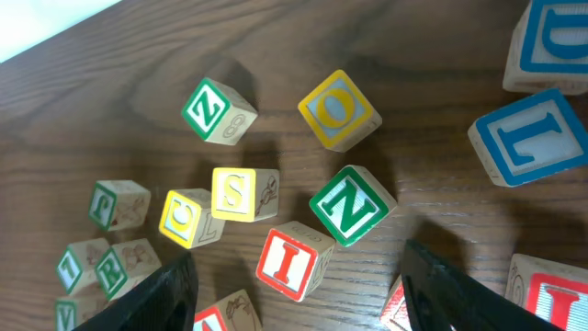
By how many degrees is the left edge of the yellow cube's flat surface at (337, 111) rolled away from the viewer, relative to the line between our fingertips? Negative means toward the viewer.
24
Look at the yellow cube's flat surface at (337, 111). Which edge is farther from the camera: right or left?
The left edge
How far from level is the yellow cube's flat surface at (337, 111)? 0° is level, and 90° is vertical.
2 degrees
